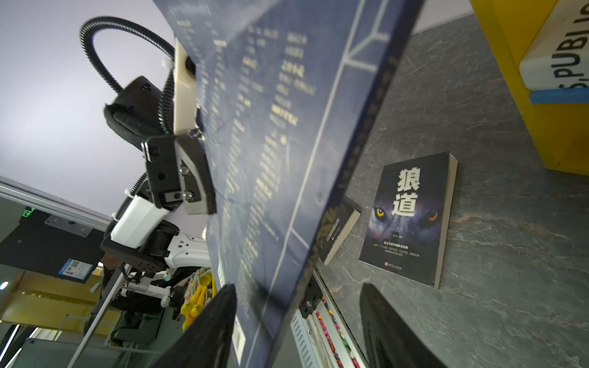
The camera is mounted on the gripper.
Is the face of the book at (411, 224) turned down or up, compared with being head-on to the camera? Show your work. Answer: Normal (right, down, forward): [-0.82, -0.41, -0.40]
Result: Up.
